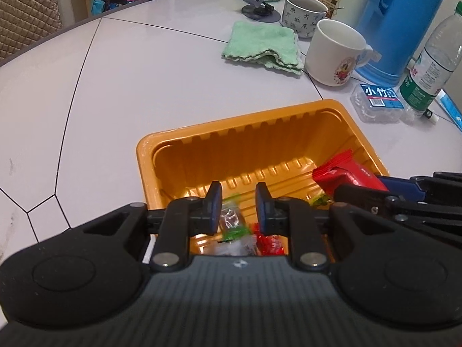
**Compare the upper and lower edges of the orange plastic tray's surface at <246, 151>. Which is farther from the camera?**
Lower.

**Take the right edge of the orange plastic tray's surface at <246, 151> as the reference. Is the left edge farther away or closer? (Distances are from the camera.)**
Closer.

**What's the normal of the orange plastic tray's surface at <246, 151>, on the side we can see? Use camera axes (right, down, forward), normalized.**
x=0.38, y=0.69, z=-0.62

